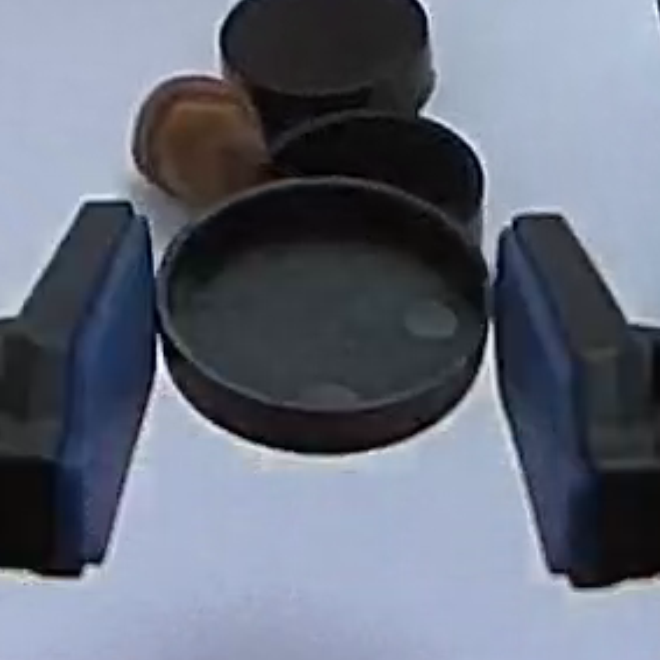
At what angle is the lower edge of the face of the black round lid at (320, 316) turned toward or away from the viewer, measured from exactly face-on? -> 42° toward the viewer
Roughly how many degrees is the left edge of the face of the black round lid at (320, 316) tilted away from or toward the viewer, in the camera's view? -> 1° away from the viewer
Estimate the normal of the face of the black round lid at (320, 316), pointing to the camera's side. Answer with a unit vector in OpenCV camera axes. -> [-0.01, -0.66, -0.75]
